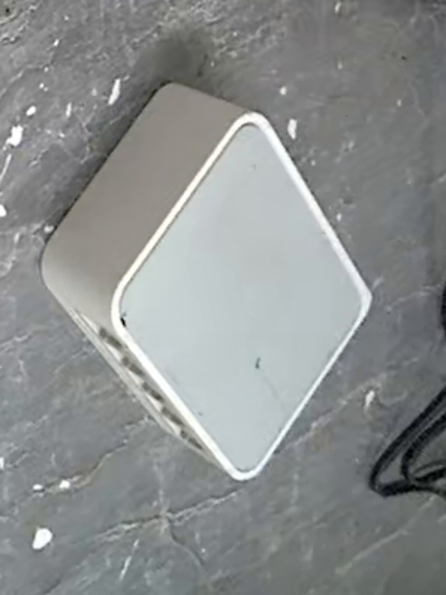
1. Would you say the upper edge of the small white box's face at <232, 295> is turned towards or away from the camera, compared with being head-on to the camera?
towards
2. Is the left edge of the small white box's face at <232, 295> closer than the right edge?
yes
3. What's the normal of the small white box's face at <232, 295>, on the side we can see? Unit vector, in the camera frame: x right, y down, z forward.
x=0.80, y=0.40, z=-0.45
